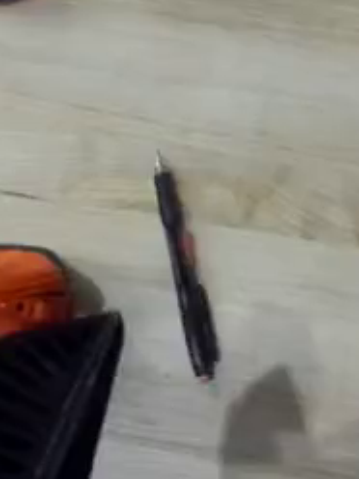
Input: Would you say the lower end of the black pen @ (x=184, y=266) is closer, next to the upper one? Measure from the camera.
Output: yes
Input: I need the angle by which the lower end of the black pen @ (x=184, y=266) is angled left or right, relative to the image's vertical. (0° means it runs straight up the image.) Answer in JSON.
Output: {"direction": "right", "degrees": 13}
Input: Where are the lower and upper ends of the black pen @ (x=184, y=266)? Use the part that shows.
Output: (x=210, y=380) and (x=158, y=151)
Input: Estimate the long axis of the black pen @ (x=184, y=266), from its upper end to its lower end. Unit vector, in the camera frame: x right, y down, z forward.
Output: x=0.21, y=0.92, z=-0.32
